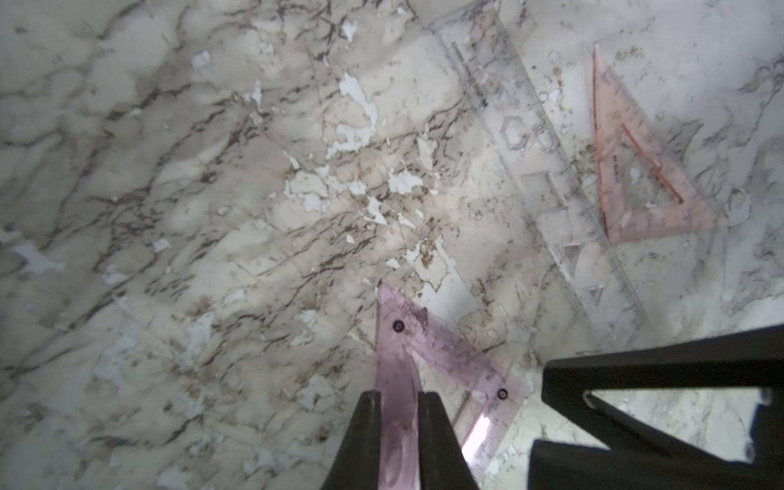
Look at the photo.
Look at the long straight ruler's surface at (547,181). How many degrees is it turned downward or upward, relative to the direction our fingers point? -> upward by 27°
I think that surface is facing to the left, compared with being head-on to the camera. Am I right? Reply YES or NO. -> NO
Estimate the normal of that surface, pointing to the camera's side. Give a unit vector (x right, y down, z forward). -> (0.24, -0.02, -0.97)
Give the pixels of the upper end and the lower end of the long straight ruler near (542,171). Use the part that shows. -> (454,0) and (633,346)
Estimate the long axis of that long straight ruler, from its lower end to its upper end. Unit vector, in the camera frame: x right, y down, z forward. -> (-0.55, -0.83, -0.12)
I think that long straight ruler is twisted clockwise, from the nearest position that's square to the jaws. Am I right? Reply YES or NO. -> NO
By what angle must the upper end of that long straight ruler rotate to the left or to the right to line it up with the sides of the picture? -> turn it to the right by 27°
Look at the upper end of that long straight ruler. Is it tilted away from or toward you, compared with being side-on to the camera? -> toward me
